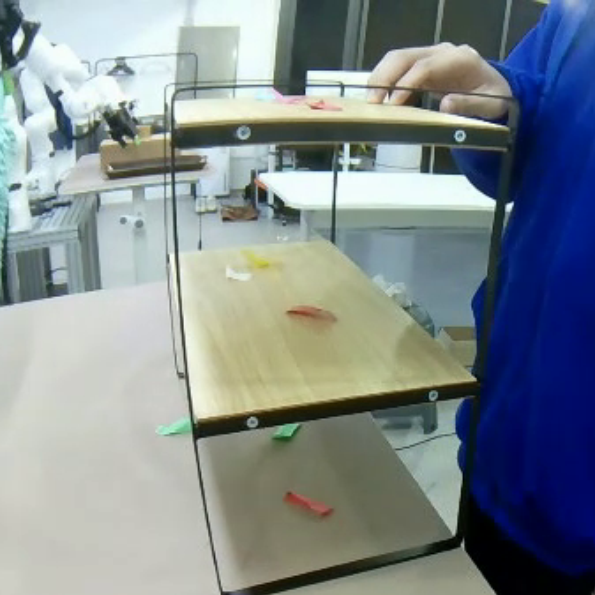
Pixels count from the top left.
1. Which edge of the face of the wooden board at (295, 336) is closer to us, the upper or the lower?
The lower edge.
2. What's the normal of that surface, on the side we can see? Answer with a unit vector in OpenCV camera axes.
[-0.01, -0.94, -0.34]
